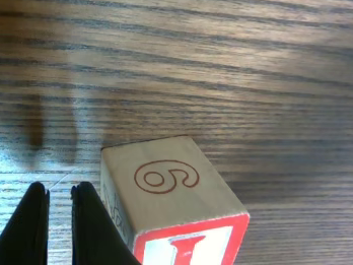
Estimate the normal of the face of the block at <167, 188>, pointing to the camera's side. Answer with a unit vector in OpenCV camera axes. [0.13, -0.78, -0.61]
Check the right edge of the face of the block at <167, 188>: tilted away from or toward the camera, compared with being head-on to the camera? away
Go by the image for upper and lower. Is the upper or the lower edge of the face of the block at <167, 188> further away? upper
